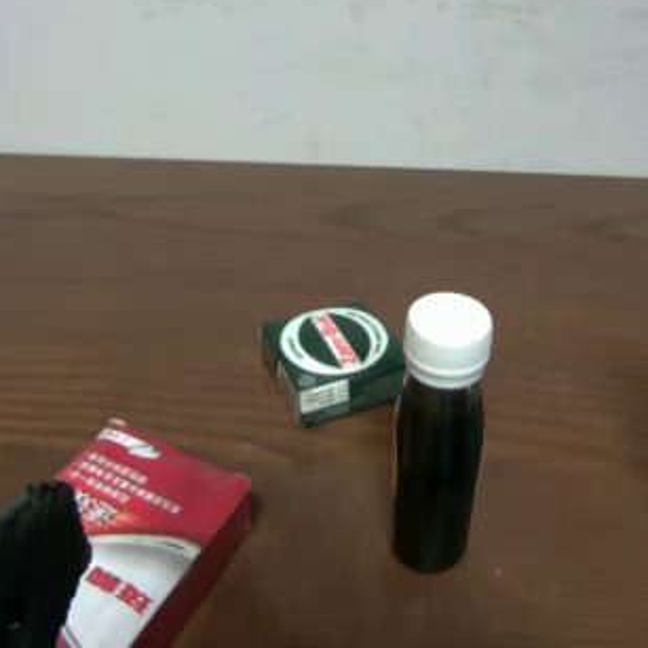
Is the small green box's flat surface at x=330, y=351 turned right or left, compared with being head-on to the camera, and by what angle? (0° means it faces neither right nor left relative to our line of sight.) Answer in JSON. {"direction": "right", "degrees": 2}
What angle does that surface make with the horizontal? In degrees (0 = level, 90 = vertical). 6°
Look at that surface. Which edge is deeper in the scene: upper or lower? Upper
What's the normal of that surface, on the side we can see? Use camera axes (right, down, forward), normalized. (0.02, -0.75, -0.66)
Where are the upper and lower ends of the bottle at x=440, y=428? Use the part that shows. x=449, y=293 and x=430, y=573
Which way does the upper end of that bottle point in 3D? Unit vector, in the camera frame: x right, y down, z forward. (-0.02, -0.87, -0.49)
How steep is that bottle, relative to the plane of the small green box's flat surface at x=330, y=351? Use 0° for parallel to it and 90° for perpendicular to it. 77°
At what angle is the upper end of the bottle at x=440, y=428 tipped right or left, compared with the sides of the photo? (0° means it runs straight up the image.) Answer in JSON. {"direction": "right", "degrees": 4}
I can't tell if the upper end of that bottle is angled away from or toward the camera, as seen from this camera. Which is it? Toward
